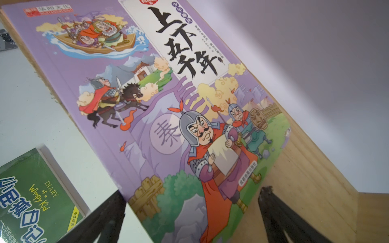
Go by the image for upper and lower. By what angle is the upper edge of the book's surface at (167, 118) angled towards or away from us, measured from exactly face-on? 22 degrees away
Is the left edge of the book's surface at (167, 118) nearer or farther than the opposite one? nearer
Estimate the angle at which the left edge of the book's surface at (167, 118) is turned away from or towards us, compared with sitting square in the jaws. 18 degrees towards
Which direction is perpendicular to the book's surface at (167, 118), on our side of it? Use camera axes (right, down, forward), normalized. [0.32, -0.36, -0.88]
